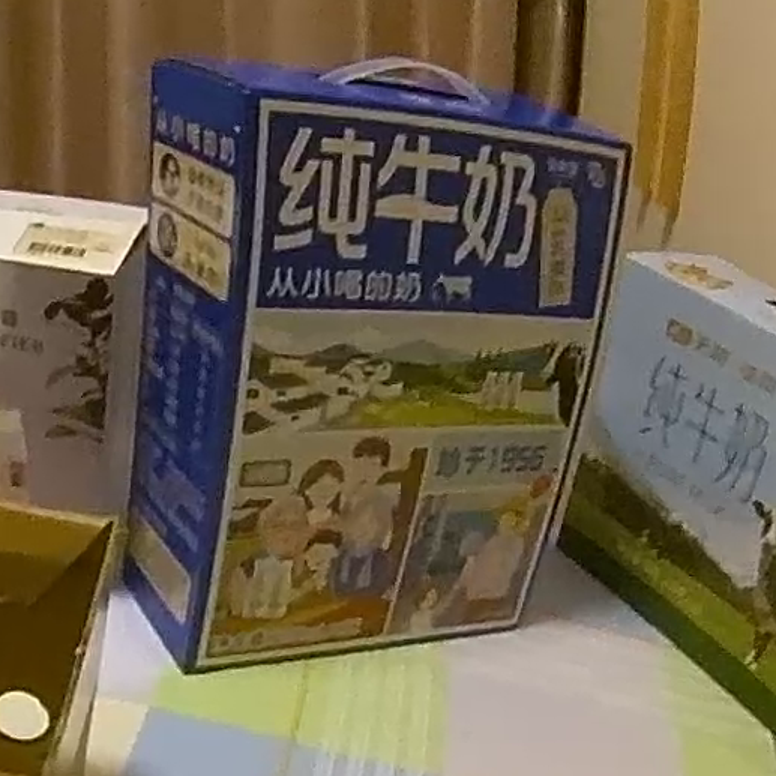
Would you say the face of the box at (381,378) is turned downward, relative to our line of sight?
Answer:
Yep
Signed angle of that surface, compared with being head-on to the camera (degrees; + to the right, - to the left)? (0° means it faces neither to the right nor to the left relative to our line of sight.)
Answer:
35
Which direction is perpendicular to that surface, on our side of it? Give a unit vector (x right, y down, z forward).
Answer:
[0.54, 0.39, -0.75]
